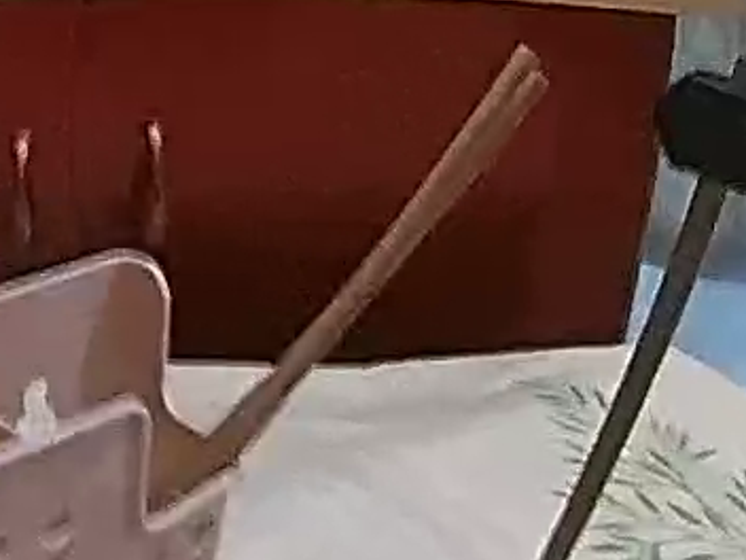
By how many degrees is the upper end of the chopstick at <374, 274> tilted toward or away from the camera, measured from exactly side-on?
toward by 8°
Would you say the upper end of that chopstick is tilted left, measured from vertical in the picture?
nope
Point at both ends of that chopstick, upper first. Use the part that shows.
<540, 60> and <193, 478>
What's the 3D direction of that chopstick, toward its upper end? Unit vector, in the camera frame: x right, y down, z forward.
[0.66, -0.74, -0.14]
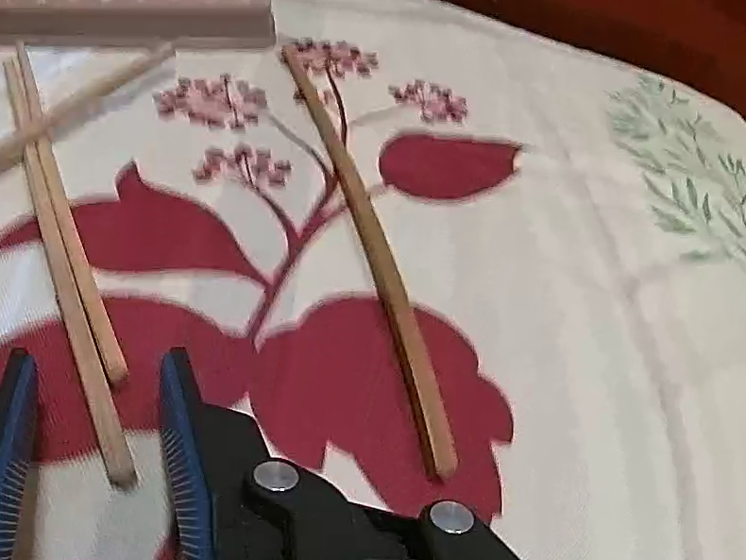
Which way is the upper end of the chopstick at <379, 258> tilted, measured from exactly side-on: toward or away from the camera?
away
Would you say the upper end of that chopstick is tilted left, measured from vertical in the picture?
yep
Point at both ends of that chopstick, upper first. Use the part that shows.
<286, 45> and <447, 479>
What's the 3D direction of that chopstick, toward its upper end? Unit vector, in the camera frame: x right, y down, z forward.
[-0.25, -0.68, 0.69]
